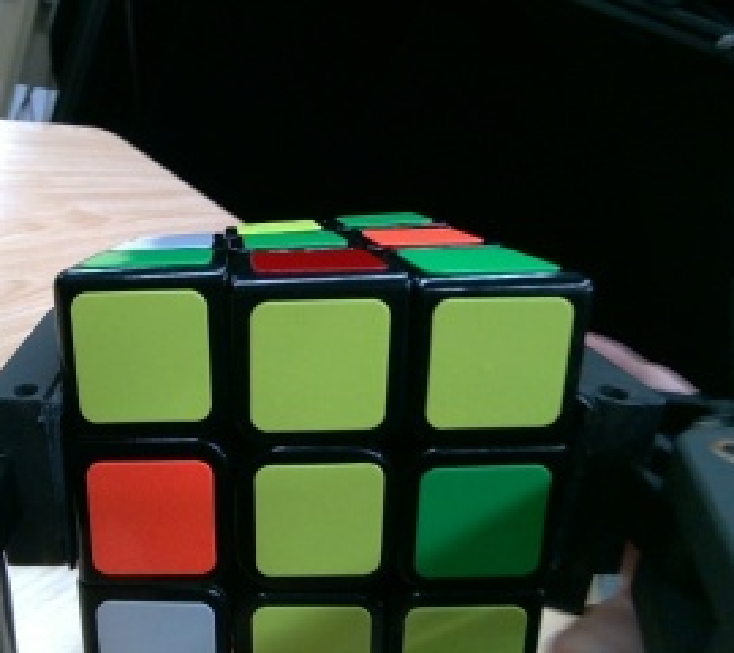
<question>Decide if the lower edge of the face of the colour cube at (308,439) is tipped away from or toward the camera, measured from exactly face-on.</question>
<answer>away</answer>
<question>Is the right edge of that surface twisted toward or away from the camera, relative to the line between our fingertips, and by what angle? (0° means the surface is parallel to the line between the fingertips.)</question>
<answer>toward by 4 deg</answer>
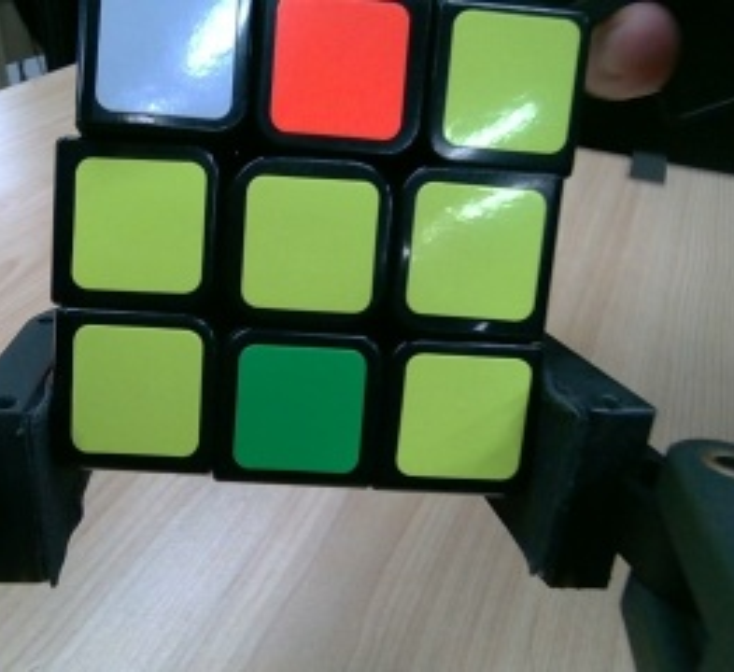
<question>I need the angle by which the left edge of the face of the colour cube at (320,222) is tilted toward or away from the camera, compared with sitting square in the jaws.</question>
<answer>0 deg</answer>
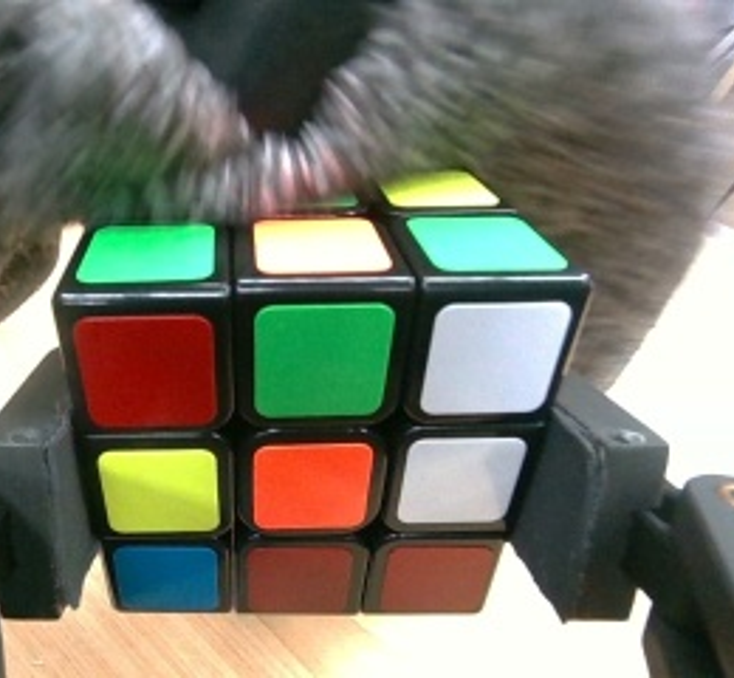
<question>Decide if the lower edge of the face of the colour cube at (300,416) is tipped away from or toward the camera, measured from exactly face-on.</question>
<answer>away</answer>
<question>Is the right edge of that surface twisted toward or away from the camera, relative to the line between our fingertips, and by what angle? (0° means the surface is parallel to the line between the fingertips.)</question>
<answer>away by 1 deg</answer>
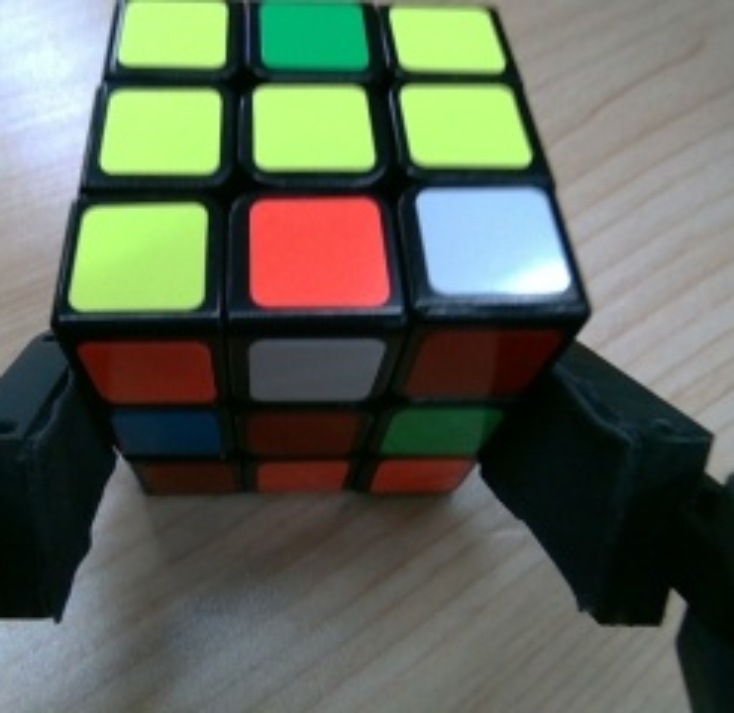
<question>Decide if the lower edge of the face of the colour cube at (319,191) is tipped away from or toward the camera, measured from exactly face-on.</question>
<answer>toward</answer>
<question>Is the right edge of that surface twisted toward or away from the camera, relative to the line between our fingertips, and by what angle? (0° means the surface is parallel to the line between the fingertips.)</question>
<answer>toward by 3 deg</answer>
